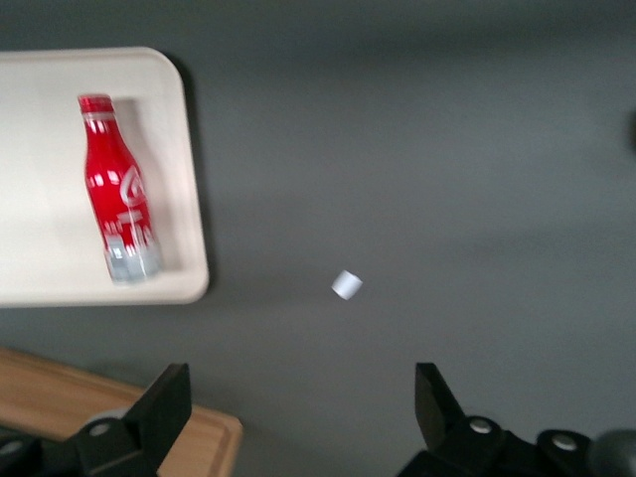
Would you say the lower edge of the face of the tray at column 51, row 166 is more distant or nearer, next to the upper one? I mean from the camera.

More distant.

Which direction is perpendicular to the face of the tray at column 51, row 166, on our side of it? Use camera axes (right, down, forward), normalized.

[-0.03, 0.28, -0.96]

